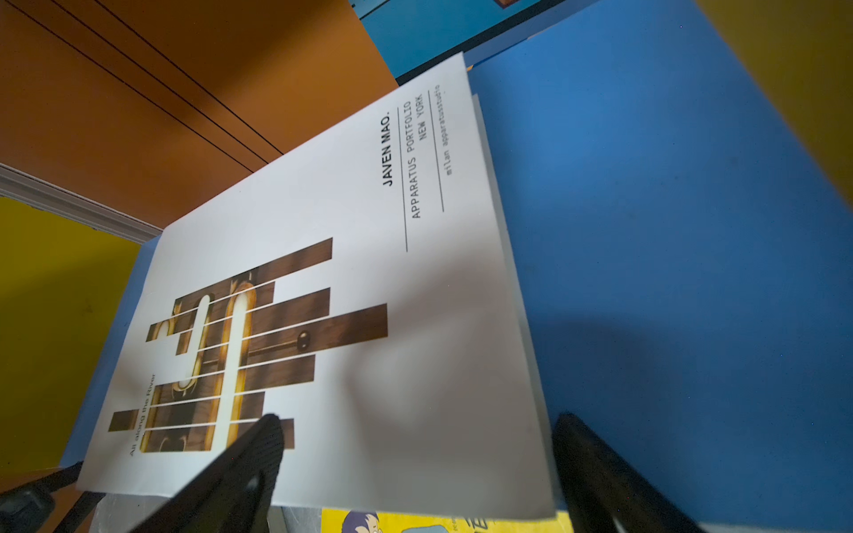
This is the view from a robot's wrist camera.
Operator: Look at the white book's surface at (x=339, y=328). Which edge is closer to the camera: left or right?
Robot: Right.
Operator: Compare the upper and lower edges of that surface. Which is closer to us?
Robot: Lower.
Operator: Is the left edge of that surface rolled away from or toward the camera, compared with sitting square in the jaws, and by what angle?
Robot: 28 degrees away.
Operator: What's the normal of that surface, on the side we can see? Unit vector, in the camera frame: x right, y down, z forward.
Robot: [-0.44, -0.33, -0.83]
